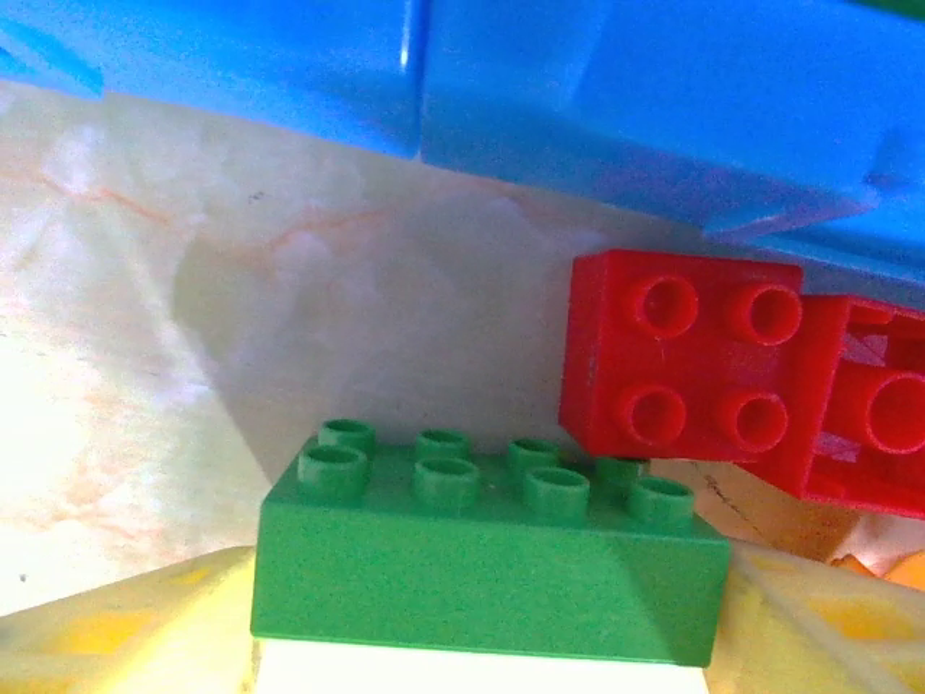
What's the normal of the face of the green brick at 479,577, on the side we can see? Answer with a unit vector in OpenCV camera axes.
(0.04, 0.06, -1.00)
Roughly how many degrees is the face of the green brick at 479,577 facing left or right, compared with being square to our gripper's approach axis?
right by 4 degrees
